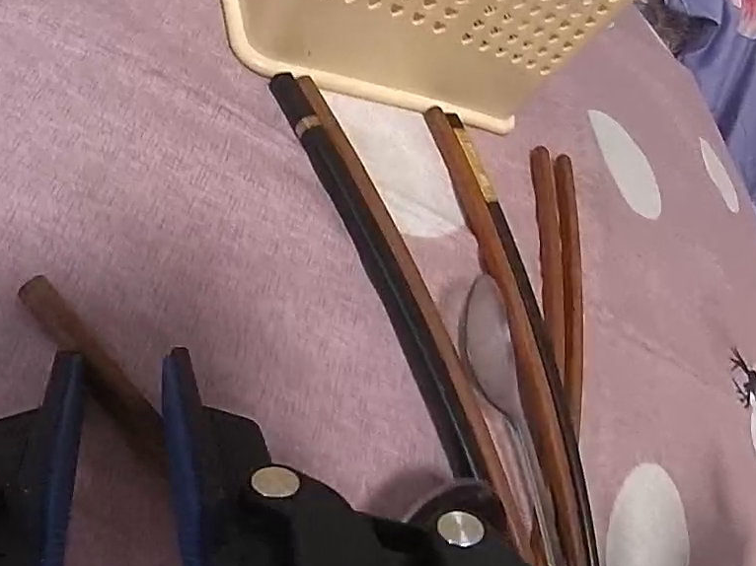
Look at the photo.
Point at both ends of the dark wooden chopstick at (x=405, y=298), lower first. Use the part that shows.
(x=500, y=535) and (x=284, y=70)
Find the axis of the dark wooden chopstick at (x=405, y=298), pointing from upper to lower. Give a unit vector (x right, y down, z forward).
x=0.43, y=0.88, z=-0.18
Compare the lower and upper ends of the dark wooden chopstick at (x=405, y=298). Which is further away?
The upper end.
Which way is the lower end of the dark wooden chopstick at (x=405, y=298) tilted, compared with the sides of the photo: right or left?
Right.
